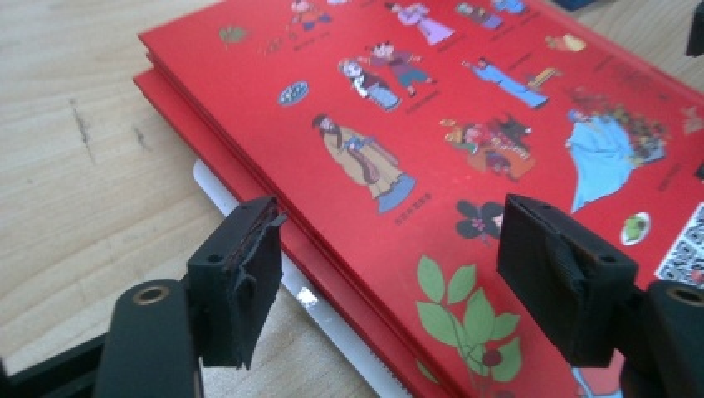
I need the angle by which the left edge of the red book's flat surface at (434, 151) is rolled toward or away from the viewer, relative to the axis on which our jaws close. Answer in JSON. {"direction": "toward", "degrees": 5}
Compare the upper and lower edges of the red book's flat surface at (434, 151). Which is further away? The upper edge
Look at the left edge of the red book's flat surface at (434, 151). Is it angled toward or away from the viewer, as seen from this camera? Toward
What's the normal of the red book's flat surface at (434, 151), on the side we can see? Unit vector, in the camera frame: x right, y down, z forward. x=0.08, y=-0.49, z=-0.87
